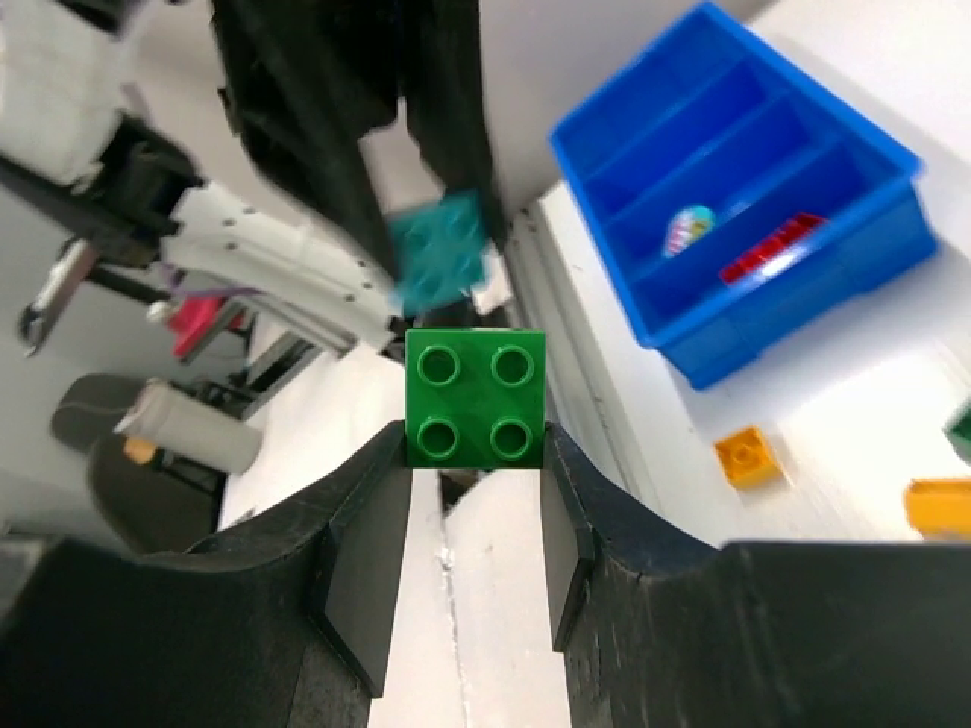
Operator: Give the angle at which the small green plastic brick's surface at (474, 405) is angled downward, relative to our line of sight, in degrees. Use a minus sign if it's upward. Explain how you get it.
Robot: Normal (right, down, forward): [-0.04, 0.06, -1.00]
Result: 8
